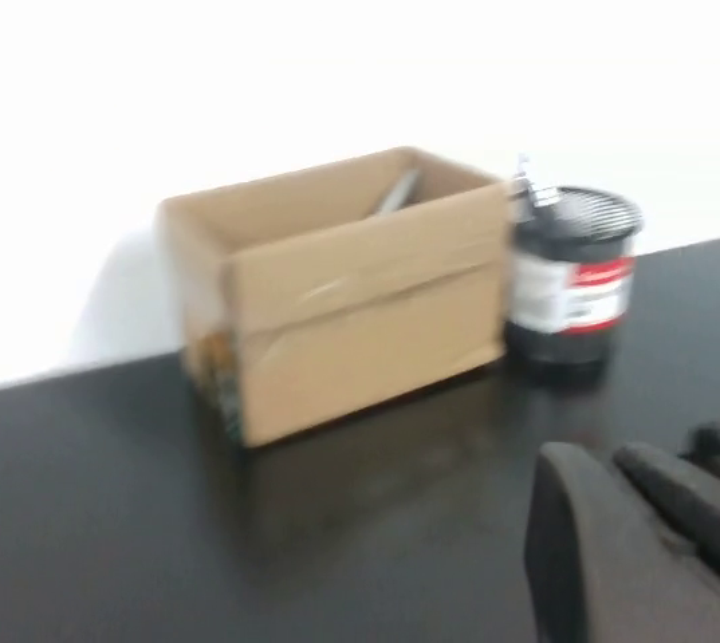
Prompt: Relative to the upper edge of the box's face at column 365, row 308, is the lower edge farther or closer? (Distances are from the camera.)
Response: Farther.

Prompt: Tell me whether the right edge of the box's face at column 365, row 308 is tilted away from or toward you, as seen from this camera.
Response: Away from me.

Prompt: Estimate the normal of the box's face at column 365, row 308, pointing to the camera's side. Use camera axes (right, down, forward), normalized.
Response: (0.55, 0.45, -0.71)

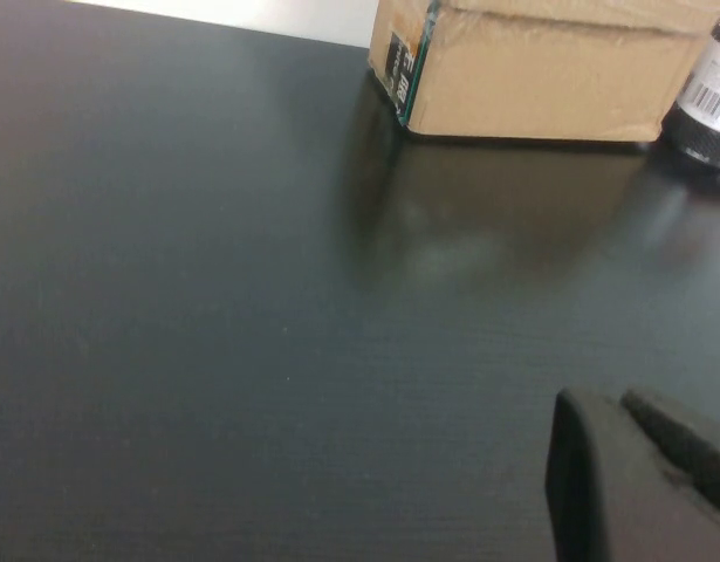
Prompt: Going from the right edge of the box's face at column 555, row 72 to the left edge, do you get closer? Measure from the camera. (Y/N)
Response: Y

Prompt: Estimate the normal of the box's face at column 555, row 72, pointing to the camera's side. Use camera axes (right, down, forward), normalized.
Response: (0.28, 0.70, -0.66)

